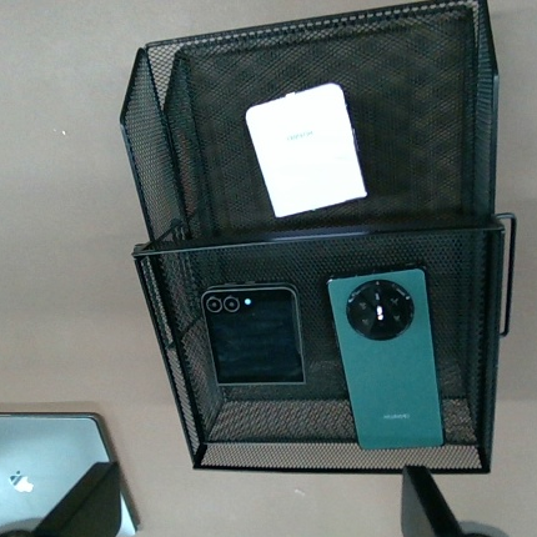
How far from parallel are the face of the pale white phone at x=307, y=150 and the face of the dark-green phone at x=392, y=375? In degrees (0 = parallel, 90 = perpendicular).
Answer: 4 degrees
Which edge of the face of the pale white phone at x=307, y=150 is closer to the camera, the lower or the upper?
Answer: upper
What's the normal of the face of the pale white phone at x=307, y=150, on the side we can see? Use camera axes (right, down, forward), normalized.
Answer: [-0.16, 0.38, -0.91]
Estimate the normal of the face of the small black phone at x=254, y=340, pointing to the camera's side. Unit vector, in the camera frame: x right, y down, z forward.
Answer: [-0.20, 0.34, -0.92]
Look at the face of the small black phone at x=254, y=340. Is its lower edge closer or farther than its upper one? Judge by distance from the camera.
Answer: farther
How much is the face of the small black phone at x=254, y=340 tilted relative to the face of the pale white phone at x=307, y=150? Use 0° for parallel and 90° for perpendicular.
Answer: 3 degrees
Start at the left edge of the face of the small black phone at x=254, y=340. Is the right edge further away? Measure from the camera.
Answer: no
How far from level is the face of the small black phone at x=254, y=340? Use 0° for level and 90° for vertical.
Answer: 1 degree
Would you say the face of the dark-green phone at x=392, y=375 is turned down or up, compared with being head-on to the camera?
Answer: down
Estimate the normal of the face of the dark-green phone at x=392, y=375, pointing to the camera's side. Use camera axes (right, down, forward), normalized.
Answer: [-0.23, 0.38, -0.90]
